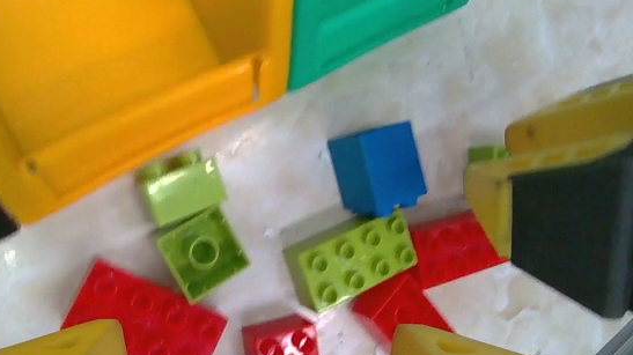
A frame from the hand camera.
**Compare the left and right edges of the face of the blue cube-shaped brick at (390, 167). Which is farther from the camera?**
Right.

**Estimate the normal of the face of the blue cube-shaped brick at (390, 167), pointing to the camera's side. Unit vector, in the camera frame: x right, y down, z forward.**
(0.47, -0.03, -0.88)

